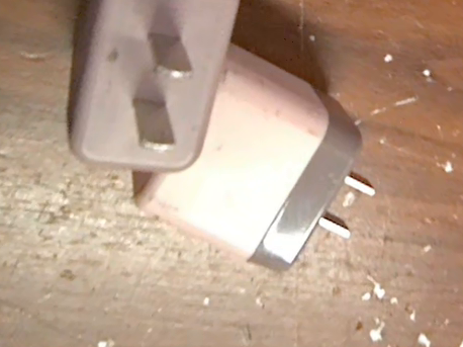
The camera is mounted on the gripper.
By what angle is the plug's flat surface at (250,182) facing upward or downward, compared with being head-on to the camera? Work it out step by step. Normal (right, down, forward): [0.18, 0.55, -0.82]
Result: 35 deg down.
